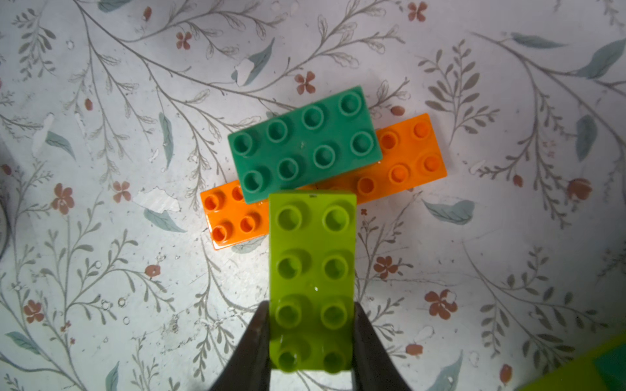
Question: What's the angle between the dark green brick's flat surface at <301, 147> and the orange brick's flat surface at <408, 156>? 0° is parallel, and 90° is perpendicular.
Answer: 5 degrees

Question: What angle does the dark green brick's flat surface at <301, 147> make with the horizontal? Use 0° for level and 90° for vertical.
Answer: 0 degrees

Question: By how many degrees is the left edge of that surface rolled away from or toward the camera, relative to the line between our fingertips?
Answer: 6 degrees away from the camera

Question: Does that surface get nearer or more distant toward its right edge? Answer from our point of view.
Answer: Nearer

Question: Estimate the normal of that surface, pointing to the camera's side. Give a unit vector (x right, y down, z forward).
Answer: (-0.10, 0.00, -1.00)

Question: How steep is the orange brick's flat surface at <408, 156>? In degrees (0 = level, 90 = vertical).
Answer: 5 degrees

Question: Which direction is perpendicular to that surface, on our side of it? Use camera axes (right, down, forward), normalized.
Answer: (-0.05, 0.07, -1.00)

